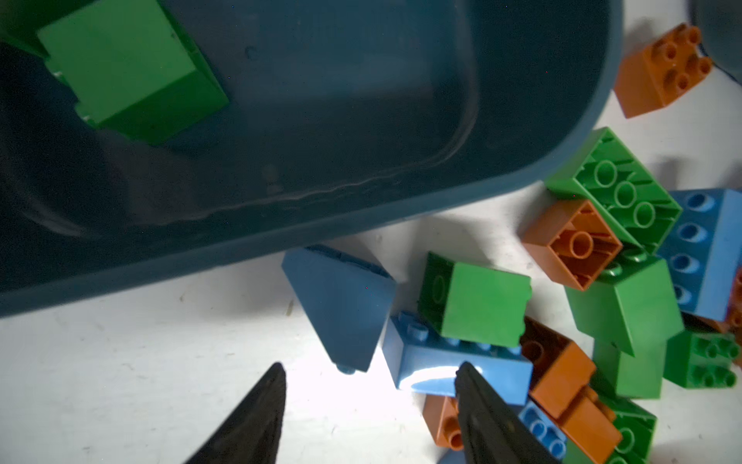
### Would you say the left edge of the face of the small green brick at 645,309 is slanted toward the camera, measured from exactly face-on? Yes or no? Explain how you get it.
Normal (right, down, forward): [0.14, 0.07, -0.99]
Result: yes

